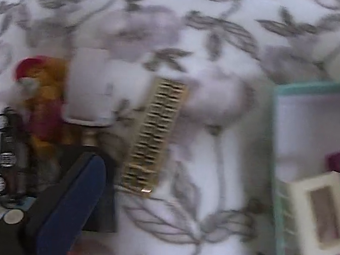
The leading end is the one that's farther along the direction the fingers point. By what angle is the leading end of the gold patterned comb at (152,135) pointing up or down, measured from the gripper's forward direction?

46 degrees up

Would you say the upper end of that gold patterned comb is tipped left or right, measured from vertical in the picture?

Right

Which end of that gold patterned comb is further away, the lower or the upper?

Upper

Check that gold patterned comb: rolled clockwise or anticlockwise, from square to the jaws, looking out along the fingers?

Clockwise

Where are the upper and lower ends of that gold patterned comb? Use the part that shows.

(172,79) and (134,192)

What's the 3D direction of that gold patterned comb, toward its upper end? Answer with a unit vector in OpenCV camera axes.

[0.30, -0.92, 0.23]

